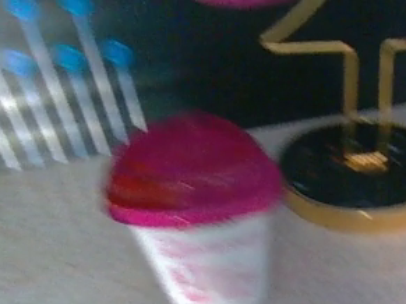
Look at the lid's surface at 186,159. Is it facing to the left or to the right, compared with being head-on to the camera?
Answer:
Left.
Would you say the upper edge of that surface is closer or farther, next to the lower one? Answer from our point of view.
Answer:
Farther.
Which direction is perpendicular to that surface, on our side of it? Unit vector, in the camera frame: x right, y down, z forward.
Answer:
(-0.10, -0.81, -0.58)
